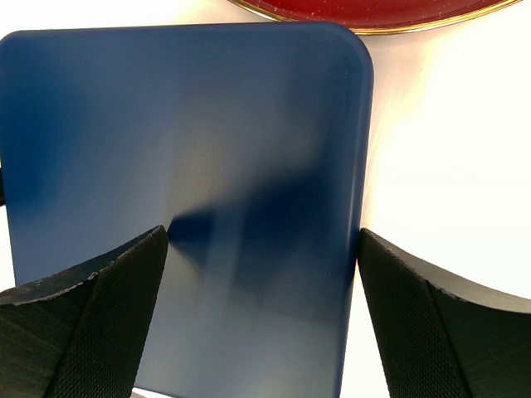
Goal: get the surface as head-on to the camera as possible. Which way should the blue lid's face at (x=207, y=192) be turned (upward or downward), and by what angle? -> turn it 8 degrees upward
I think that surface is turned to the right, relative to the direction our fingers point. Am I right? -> no
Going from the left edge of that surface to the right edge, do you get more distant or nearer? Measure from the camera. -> nearer
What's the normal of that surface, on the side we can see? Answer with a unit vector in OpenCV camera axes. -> x=-0.23, y=0.15, z=-0.96
